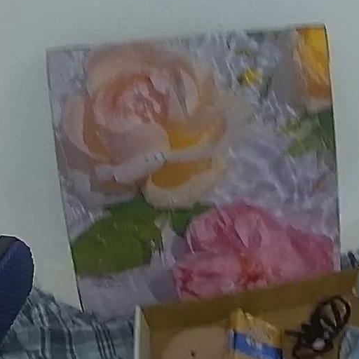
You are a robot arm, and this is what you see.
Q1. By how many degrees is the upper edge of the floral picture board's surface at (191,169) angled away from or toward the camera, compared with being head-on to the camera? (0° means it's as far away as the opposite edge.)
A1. toward by 9 degrees

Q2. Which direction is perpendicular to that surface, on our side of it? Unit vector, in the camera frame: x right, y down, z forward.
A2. (-0.01, 0.18, -0.98)

